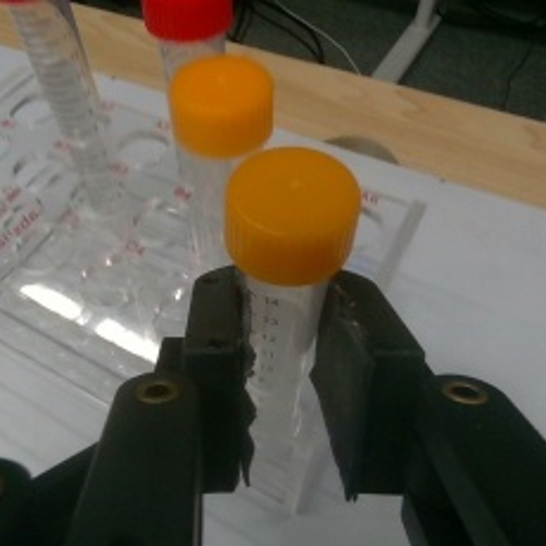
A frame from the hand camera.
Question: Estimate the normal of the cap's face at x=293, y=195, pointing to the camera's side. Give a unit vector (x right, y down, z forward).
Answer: (0.05, -0.60, -0.80)

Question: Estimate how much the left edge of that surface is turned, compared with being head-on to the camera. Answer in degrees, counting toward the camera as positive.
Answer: 6

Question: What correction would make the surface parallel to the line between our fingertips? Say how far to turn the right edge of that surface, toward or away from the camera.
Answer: turn it away from the camera by 2°

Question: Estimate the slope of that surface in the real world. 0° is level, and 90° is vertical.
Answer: 1°

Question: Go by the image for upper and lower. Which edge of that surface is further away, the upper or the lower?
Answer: upper

